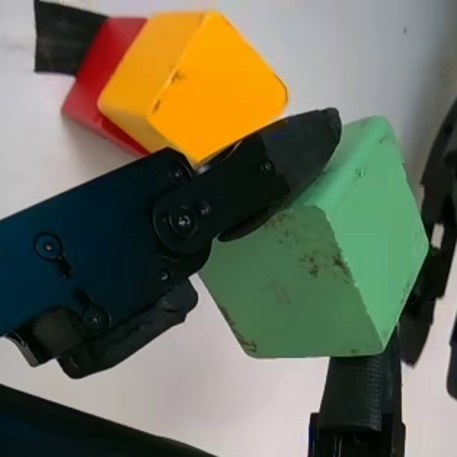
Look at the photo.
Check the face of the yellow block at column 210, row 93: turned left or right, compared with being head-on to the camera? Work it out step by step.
Normal (right, down, forward): x=0.47, y=0.19, z=-0.86
Result: right

